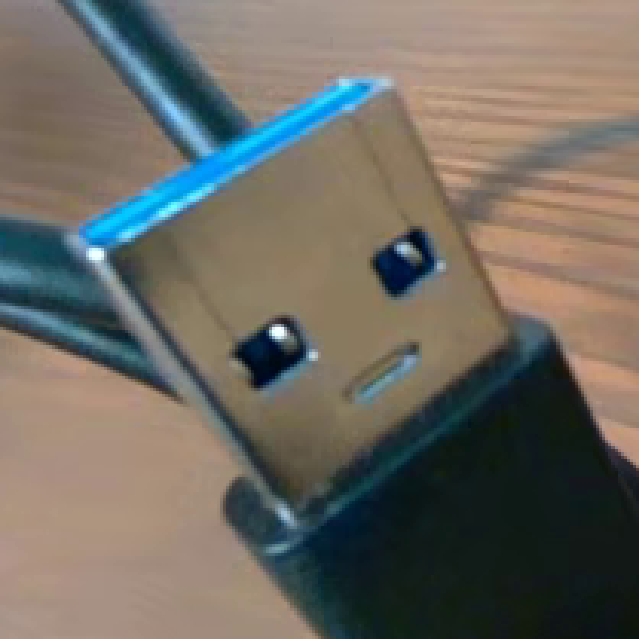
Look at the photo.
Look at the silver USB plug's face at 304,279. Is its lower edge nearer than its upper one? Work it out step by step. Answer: Normal (right, down, forward): (0.21, 0.17, -0.96)
Result: Nope.
